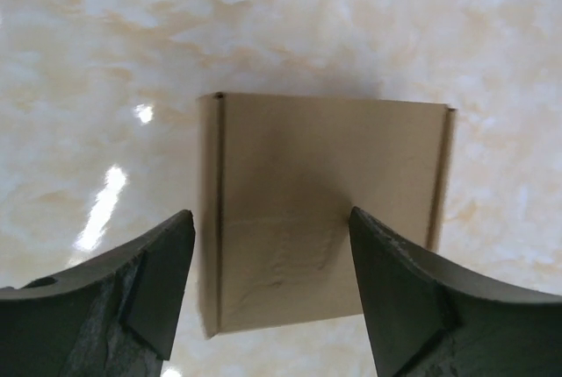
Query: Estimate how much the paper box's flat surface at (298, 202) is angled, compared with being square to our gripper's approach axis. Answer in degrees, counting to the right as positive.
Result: 19
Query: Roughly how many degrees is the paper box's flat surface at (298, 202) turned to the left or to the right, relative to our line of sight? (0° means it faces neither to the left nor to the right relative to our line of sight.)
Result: 20° right
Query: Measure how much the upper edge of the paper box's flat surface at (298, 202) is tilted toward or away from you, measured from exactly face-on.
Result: 20° toward
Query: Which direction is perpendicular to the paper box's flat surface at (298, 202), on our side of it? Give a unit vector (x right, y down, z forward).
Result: x=0.28, y=0.28, z=-0.92
